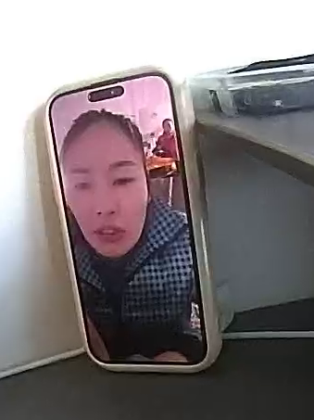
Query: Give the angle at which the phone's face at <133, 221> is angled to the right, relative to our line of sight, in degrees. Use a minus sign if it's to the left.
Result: -28
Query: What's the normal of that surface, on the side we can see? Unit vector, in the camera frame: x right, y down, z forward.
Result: x=-0.44, y=0.07, z=-0.89
